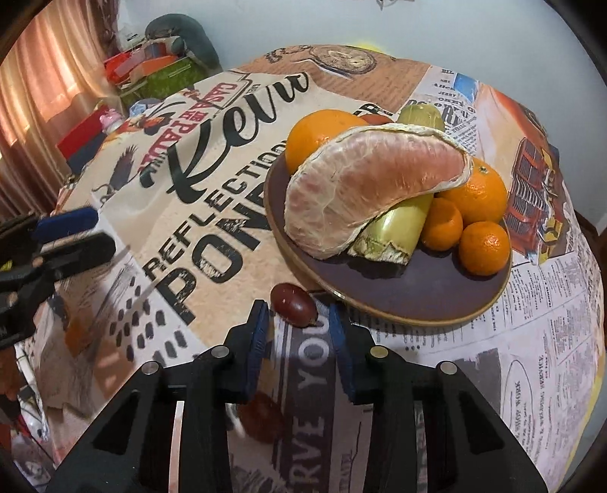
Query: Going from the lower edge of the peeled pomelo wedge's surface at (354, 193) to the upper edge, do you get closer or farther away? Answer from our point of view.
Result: closer
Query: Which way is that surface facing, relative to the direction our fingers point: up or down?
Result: down
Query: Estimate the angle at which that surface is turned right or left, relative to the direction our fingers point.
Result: 9 degrees left
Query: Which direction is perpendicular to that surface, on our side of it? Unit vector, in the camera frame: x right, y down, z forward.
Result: [-0.13, 0.38, -0.92]
